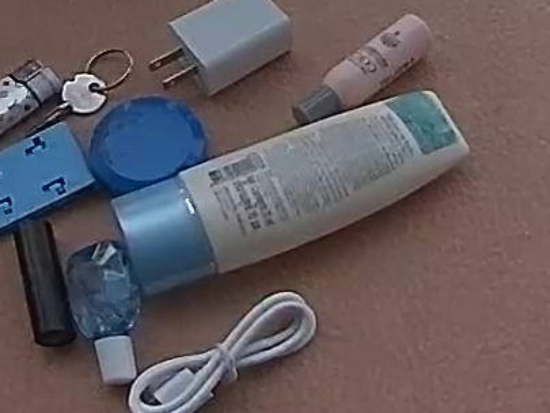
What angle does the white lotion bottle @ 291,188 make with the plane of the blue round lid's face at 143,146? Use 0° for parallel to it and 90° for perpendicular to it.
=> 4 degrees
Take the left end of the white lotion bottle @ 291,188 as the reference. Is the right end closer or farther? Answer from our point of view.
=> farther
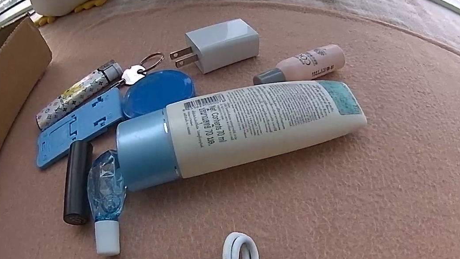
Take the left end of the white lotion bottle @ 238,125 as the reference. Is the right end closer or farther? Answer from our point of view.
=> farther
